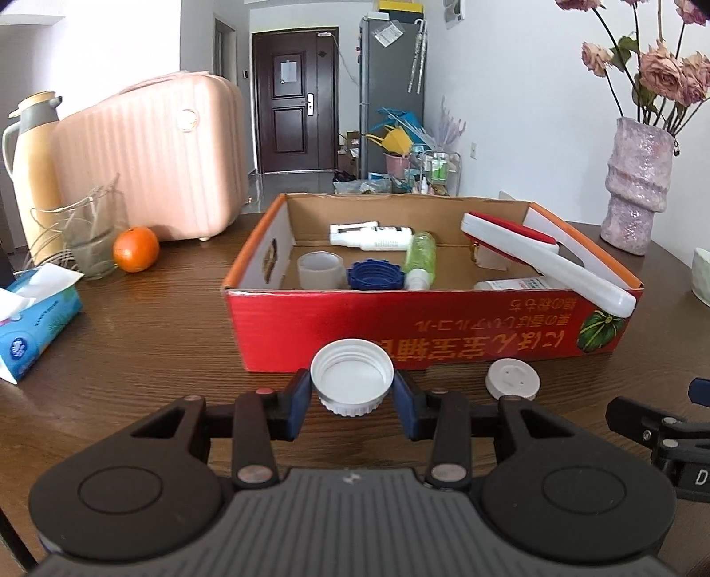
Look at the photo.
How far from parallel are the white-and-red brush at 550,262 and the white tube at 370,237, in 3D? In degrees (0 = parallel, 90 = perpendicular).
73 degrees.
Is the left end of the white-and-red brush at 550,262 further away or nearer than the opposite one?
Further away.
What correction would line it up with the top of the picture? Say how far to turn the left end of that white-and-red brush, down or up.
Turn it 29 degrees down.
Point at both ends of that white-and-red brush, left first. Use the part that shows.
462,218 and 632,312
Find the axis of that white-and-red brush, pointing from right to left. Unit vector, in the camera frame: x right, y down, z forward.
[-0.17, -0.39, 0.90]
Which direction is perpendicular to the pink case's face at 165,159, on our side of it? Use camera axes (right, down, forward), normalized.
[0.11, 0.53, -0.84]
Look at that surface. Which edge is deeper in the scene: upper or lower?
Lower.
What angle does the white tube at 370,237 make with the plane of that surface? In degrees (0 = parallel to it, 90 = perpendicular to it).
14 degrees.
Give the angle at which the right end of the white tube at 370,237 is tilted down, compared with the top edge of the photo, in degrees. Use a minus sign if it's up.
4
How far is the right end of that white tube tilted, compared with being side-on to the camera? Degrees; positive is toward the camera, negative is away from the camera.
4
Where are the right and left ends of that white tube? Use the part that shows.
412,240 and 329,235
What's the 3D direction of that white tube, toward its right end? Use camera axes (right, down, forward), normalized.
[0.99, 0.08, -0.10]
